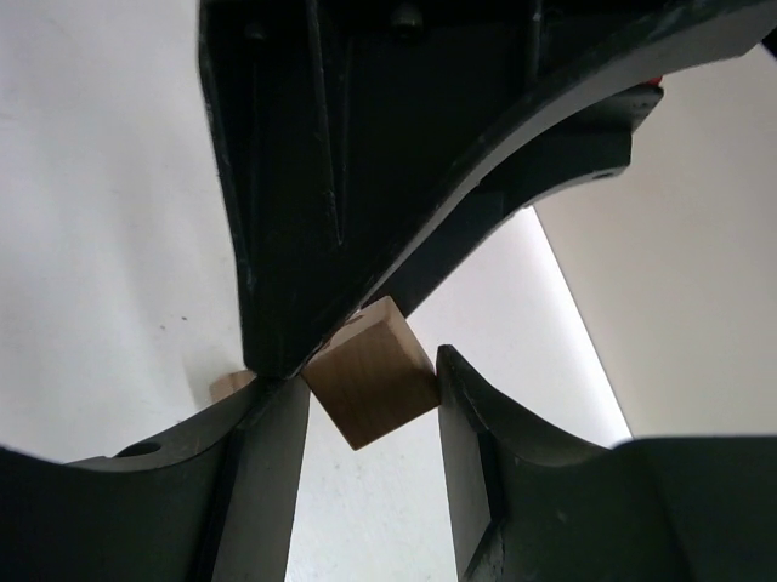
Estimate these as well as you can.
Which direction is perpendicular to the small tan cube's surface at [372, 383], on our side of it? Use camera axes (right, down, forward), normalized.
x=-0.01, y=0.22, z=-0.97
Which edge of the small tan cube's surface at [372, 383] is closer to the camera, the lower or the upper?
upper
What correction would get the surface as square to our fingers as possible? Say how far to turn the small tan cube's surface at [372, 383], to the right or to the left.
0°
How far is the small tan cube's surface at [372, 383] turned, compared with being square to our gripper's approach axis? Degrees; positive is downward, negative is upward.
-37
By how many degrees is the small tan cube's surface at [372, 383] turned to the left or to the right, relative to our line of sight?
2° left
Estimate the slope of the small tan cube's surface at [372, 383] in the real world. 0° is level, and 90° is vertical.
45°
